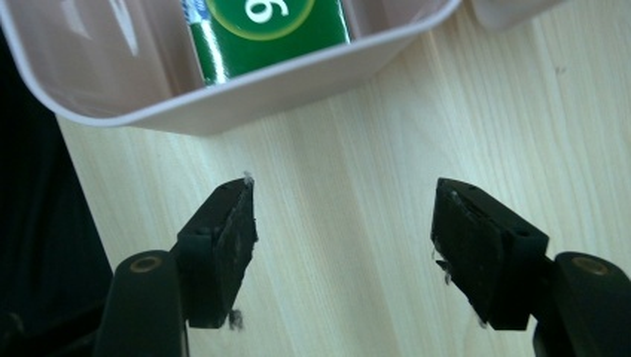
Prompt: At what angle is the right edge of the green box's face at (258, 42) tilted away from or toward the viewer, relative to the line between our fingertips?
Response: toward by 1 degree

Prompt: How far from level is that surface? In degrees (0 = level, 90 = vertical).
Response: 7 degrees

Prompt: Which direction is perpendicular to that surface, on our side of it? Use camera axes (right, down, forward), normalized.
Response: x=-0.01, y=0.17, z=-0.99

